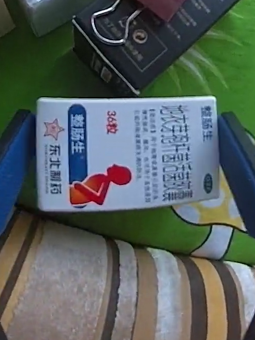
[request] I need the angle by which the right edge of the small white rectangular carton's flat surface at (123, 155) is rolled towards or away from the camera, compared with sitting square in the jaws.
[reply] 8 degrees away
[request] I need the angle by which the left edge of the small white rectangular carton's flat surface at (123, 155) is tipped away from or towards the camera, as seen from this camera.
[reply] 8 degrees towards
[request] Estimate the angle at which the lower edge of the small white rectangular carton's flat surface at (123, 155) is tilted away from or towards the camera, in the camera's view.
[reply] 3 degrees away
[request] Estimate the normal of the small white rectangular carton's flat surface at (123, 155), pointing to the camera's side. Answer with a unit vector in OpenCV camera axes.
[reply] x=0.15, y=0.09, z=-0.98
